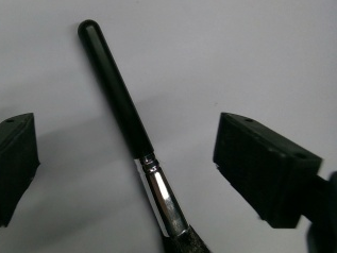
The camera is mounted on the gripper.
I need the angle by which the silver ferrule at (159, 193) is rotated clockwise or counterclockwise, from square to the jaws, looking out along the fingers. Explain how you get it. Ends: upper (144, 156); lower (177, 235)
Axis, lower to upper (right, down, forward): (-0.36, -0.92, -0.15)
Fingers: (-0.23, -0.32, 0.92)
Result: 24° counterclockwise.
